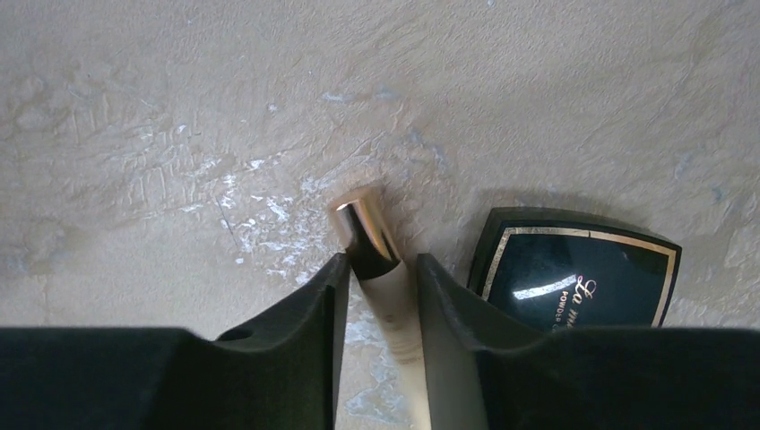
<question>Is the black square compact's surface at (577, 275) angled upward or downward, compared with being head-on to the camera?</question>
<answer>down</answer>
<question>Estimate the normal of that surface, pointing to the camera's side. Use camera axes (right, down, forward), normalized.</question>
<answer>x=-0.08, y=0.23, z=-0.97</answer>
